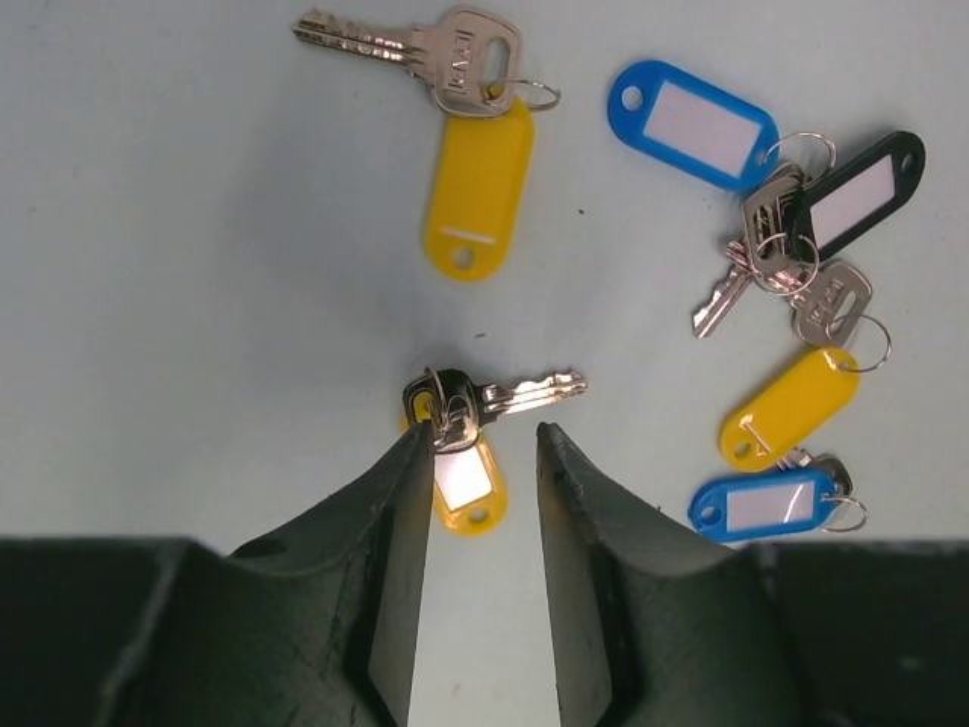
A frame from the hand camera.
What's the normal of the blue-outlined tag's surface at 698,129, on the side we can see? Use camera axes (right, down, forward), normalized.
[0.10, 0.26, -0.96]

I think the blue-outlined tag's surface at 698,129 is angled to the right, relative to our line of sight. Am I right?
yep

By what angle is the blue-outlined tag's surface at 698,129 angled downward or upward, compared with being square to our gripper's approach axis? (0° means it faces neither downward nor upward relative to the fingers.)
up by 35 deg

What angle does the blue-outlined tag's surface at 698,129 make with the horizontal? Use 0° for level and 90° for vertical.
3 deg

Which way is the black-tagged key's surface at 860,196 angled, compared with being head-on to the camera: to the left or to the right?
right

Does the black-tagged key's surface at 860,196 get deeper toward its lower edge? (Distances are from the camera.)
yep

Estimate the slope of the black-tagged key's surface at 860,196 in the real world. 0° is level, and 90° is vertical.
9 deg

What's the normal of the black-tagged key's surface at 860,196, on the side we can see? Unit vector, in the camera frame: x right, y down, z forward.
[0.29, 0.32, -0.90]

